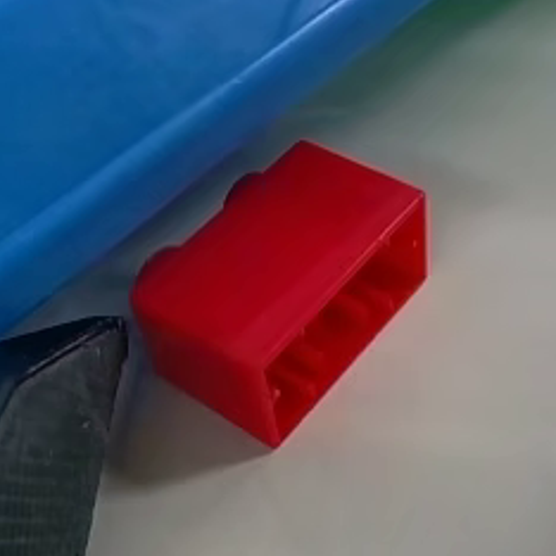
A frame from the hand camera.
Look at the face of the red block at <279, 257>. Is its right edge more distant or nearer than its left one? nearer
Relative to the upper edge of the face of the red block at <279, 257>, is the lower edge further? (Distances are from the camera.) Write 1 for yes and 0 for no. 0
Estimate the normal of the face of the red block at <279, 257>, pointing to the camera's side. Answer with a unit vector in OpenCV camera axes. [-0.15, -0.66, -0.74]
